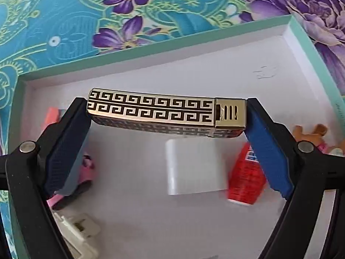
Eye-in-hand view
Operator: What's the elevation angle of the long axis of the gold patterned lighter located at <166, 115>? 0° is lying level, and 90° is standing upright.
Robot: 3°
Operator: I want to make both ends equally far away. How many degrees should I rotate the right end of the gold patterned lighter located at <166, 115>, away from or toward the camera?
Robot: turn it away from the camera by 4°
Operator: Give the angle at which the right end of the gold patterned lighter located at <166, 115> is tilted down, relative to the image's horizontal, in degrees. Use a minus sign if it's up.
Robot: 5
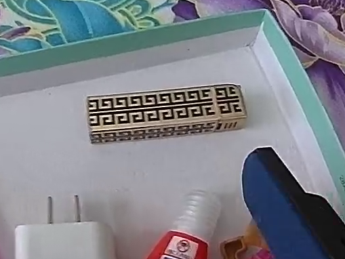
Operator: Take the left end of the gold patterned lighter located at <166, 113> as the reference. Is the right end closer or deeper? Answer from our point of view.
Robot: deeper
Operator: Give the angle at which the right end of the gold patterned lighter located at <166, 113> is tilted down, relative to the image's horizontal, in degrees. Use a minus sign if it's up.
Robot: -8
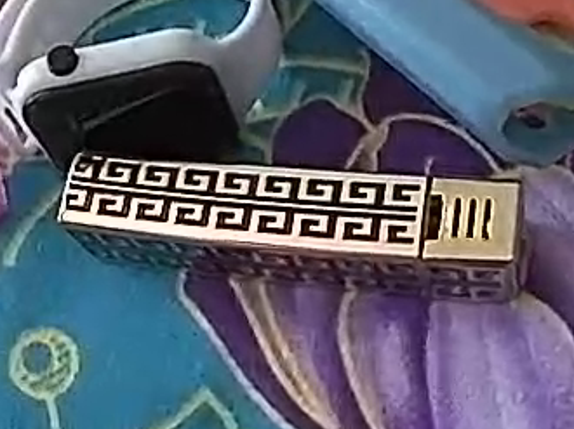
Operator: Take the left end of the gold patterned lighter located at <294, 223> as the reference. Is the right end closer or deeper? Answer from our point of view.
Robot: closer
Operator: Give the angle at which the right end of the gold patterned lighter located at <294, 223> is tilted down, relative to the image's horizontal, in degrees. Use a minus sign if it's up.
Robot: 6
